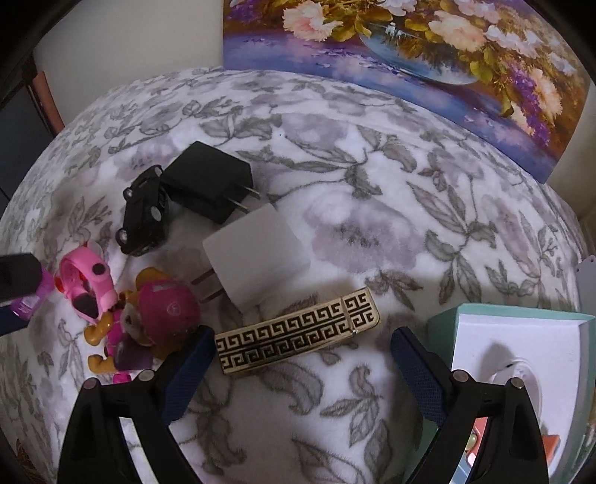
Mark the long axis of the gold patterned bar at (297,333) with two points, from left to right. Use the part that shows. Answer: (218,357) and (375,304)
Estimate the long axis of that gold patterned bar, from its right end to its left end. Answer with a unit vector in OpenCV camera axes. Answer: (-0.94, 0.30, -0.14)
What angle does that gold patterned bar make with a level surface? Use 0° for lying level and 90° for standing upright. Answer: 2 degrees
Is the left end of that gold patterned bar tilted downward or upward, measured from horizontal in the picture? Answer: down
